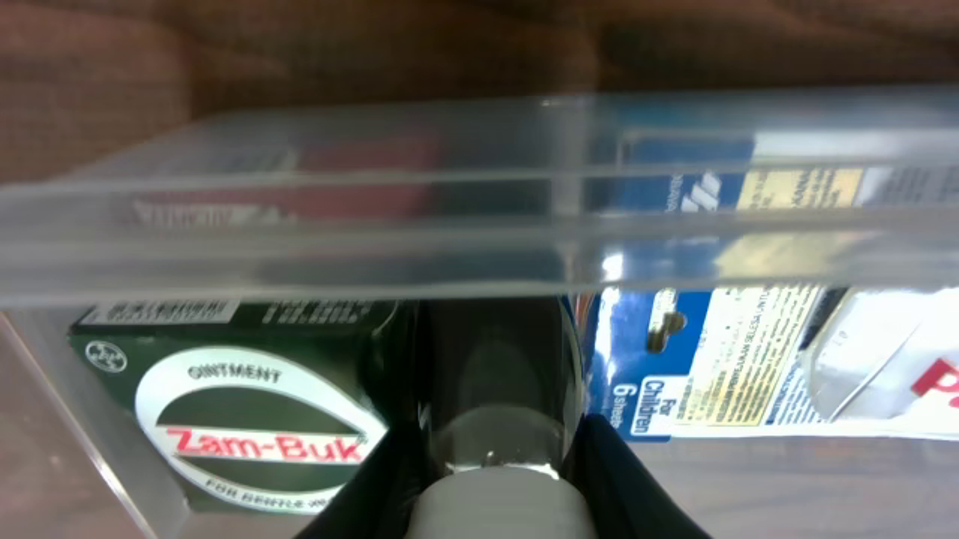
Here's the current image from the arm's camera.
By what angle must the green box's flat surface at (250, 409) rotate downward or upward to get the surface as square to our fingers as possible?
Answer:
Turn it 5 deg upward
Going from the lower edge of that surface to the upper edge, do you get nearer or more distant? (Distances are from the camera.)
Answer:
Nearer
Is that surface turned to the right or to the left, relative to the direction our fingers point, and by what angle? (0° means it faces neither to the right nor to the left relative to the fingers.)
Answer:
0 deg
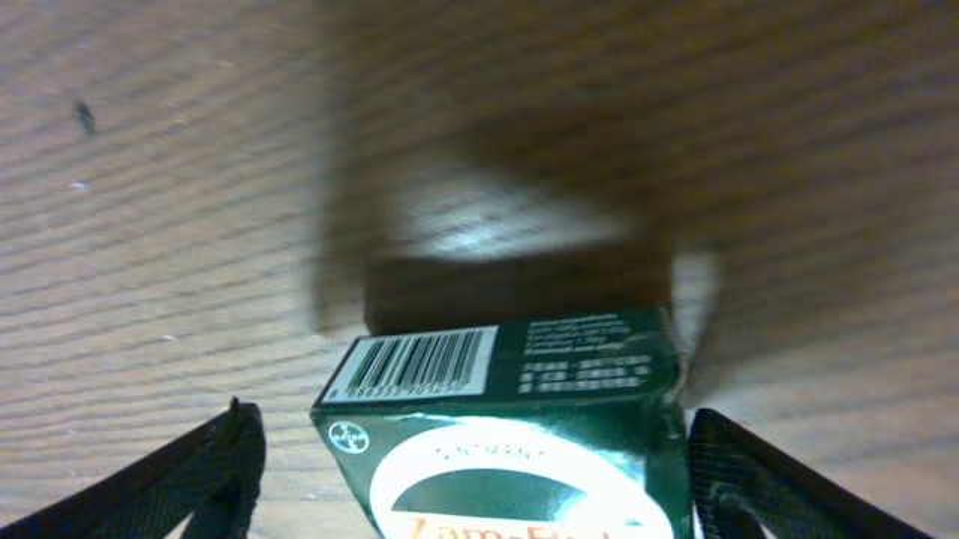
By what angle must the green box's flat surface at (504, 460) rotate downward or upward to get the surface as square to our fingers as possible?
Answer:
0 deg
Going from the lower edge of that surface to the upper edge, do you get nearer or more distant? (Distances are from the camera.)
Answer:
Nearer
